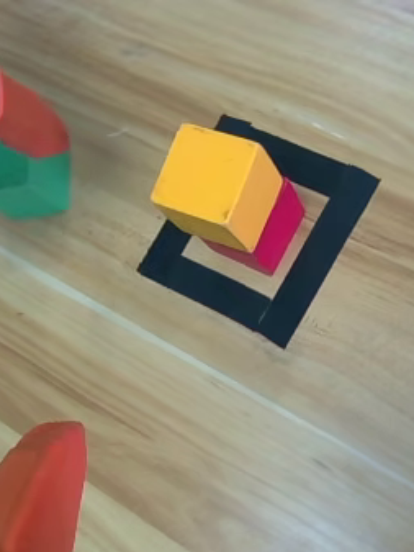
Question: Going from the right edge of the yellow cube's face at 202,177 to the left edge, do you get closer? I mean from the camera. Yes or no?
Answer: no

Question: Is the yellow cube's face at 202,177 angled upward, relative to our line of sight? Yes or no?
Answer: yes

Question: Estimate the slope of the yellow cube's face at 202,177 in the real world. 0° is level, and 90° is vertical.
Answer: 2°

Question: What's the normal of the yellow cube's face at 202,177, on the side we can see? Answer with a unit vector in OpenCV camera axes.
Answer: (-0.37, -0.26, -0.89)

